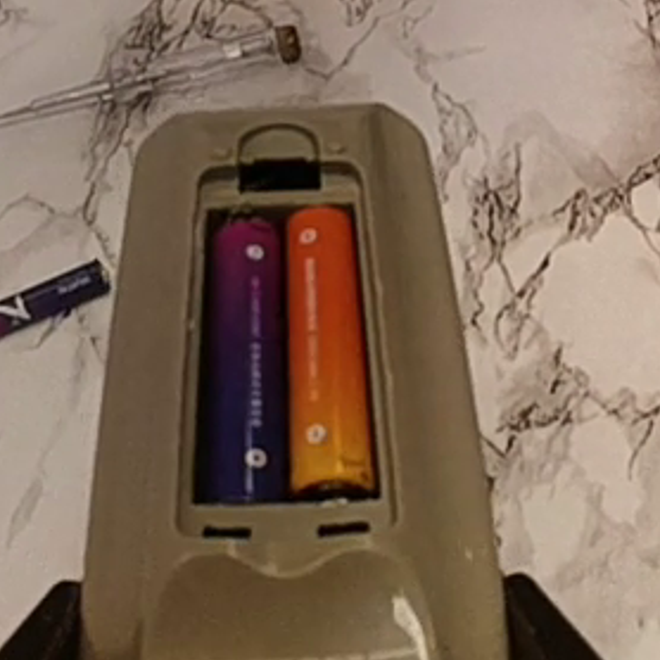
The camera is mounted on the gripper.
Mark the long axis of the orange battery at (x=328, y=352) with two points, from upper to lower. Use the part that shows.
(x=322, y=208) and (x=333, y=497)
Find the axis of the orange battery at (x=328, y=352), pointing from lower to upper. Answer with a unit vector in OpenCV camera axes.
x=-0.04, y=-0.83, z=0.56
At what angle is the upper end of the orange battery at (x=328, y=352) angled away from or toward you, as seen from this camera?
away from me by 33 degrees
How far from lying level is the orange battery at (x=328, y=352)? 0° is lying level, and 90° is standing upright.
1 degree
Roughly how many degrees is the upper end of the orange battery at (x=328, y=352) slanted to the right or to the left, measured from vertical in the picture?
to the left by 2 degrees
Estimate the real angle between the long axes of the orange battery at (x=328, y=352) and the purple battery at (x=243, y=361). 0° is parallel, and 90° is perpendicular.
1 degree
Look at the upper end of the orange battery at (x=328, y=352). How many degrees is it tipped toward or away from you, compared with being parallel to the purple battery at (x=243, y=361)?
away from me by 1 degree
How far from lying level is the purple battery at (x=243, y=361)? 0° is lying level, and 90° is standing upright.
0 degrees
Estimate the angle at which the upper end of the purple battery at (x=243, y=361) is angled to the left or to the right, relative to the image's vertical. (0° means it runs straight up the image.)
to the right by 1 degree
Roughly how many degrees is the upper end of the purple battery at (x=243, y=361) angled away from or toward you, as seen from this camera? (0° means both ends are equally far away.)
away from me by 32 degrees
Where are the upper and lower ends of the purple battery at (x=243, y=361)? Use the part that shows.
(x=246, y=219) and (x=241, y=503)
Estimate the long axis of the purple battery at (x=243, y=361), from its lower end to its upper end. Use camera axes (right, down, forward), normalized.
x=-0.05, y=-0.84, z=0.55
